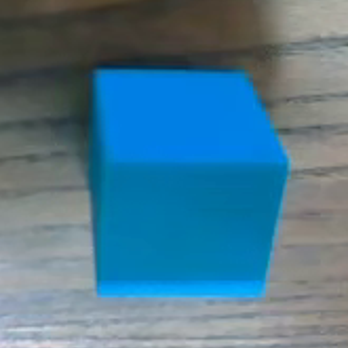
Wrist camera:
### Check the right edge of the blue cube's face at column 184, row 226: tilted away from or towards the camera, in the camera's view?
away from the camera

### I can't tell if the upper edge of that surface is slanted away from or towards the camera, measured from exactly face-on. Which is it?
towards the camera

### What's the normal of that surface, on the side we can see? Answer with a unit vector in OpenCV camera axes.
(0.13, 0.48, -0.87)

